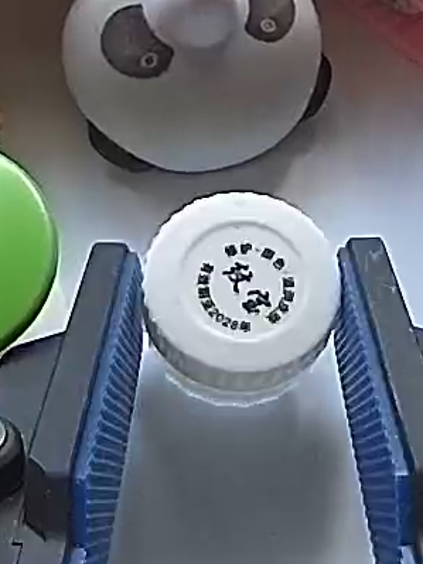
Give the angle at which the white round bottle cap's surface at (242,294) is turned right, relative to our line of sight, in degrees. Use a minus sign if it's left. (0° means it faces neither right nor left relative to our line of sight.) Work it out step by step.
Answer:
Normal (right, down, forward): x=0.07, y=-0.37, z=-0.92
Result: 6
